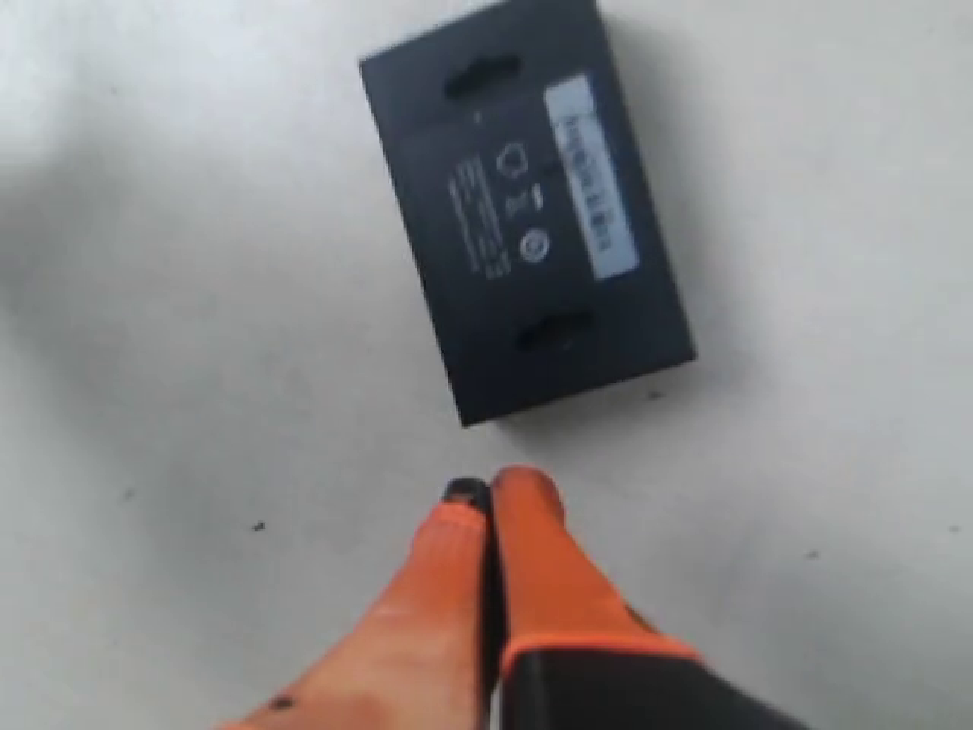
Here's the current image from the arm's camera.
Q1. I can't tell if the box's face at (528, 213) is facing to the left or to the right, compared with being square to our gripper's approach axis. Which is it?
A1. to the left

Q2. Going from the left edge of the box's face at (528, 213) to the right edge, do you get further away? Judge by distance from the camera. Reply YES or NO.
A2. NO

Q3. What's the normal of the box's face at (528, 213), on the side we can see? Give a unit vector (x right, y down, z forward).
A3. (-0.21, 0.10, -0.97)

